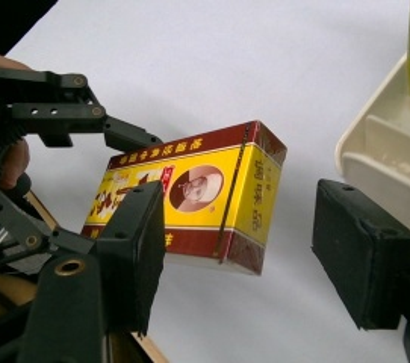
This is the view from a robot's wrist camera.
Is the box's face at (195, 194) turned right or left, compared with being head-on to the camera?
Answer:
Left
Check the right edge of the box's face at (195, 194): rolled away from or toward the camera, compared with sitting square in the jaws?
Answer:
Toward the camera
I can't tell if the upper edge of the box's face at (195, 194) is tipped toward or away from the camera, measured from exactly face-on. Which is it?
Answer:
Away from the camera
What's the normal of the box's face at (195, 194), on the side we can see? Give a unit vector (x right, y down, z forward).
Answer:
x=-0.66, y=-0.40, z=-0.64
